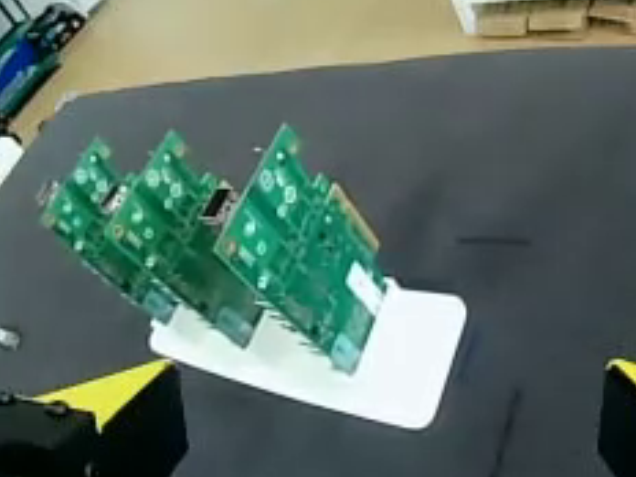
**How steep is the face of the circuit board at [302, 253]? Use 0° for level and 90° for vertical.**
90°

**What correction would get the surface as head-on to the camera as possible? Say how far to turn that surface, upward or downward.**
Turn it up by 8°

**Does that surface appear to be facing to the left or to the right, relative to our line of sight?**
Right

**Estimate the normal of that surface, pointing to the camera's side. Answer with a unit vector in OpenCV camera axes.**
[0.80, 0.07, -0.60]

